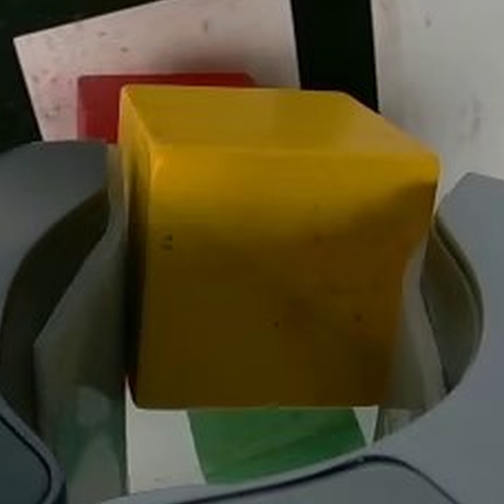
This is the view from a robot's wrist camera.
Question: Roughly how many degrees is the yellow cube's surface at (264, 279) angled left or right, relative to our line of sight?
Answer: 12 deg right

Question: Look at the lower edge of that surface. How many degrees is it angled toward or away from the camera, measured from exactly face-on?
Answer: 22 deg away

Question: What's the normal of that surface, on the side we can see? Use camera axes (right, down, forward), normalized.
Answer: [0.17, 0.34, -0.92]

